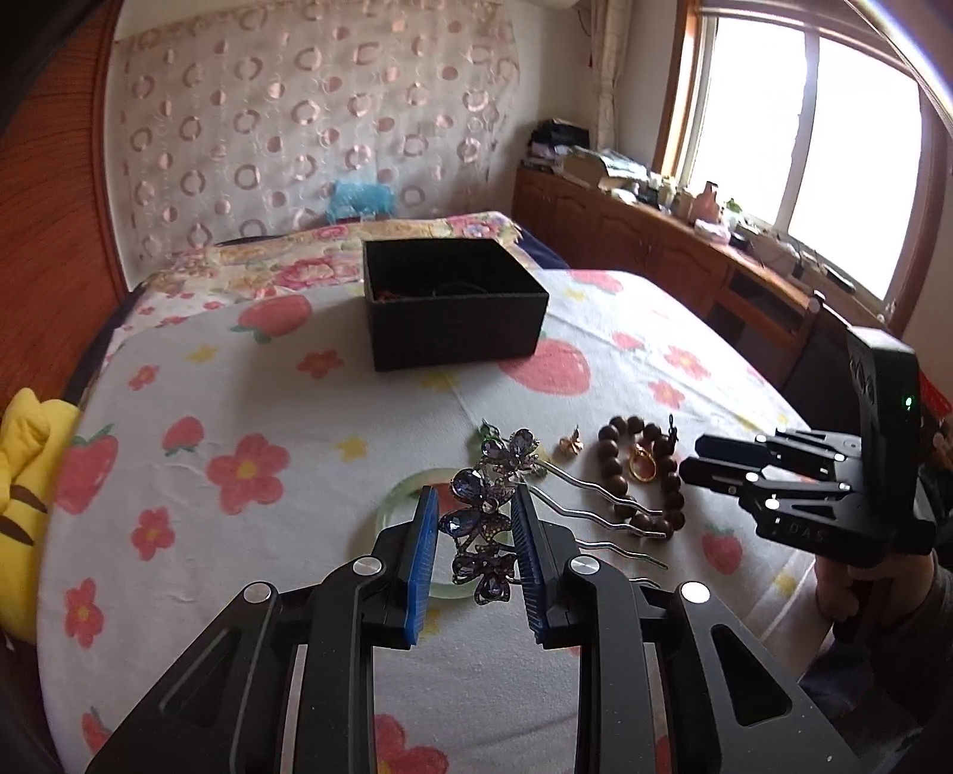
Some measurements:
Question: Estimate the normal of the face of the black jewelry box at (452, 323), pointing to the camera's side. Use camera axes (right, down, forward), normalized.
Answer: [0.30, 0.65, -0.69]

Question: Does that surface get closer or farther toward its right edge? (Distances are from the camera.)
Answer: Farther.

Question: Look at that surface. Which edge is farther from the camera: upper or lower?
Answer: The lower edge.

